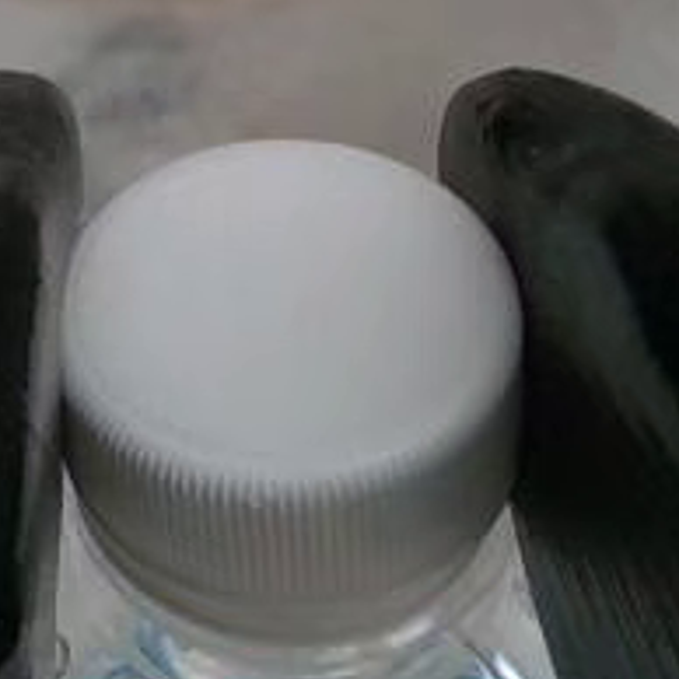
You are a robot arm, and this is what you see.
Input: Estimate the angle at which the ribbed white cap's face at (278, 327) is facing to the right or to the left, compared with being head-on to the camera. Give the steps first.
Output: Normal (right, down, forward): (0.06, -0.61, -0.79)
Result: 2° to the right
